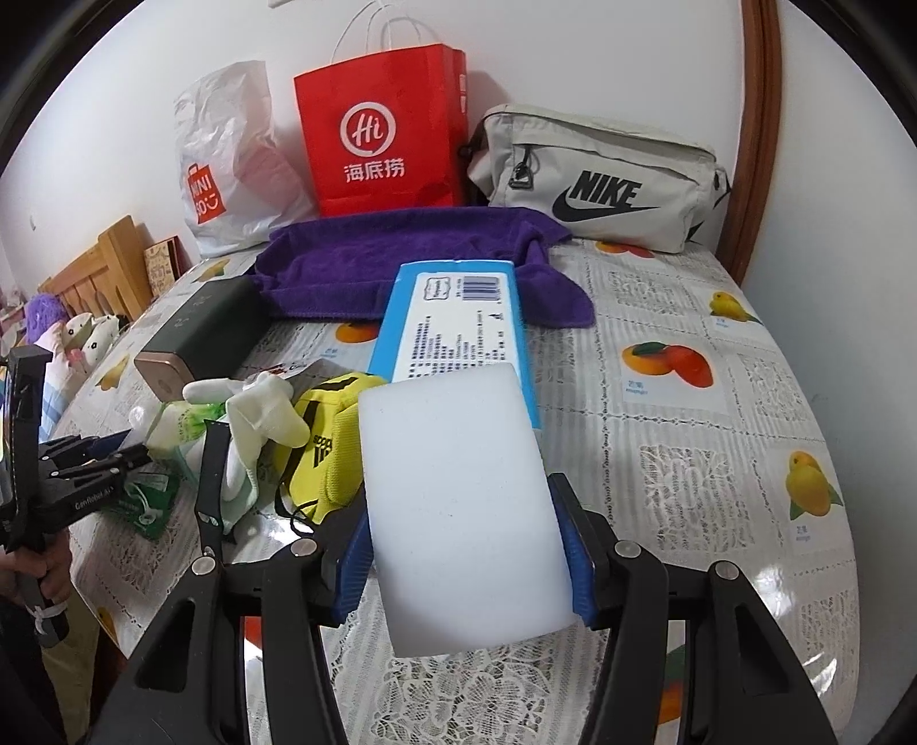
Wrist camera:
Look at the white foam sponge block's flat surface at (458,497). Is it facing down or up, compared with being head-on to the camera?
up

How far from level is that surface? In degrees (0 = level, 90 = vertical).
12°

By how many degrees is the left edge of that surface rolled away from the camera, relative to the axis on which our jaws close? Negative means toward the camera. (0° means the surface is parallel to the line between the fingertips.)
1

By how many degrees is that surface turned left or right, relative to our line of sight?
2° left

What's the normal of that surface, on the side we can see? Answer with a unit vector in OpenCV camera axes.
[-0.03, -0.56, -0.83]

